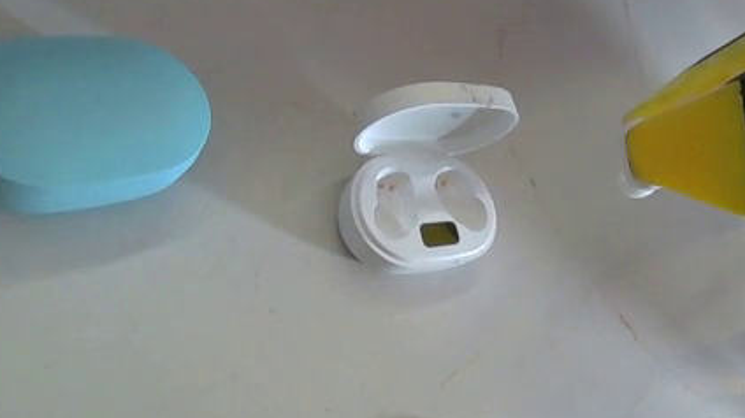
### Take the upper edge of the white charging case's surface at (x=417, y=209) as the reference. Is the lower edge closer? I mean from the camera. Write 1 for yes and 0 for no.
1

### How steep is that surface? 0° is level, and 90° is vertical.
4 deg

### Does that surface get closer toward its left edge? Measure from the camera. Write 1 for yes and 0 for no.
1

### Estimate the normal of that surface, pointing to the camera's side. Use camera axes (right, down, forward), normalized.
(0.43, -0.42, -0.80)

